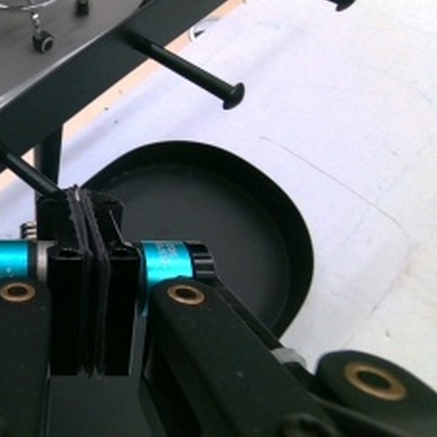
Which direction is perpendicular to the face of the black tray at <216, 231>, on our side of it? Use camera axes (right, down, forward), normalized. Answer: [0.30, -0.42, -0.85]
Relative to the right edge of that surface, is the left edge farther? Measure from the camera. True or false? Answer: false
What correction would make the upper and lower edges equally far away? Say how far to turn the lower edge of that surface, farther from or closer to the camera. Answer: turn it farther from the camera by 24 deg
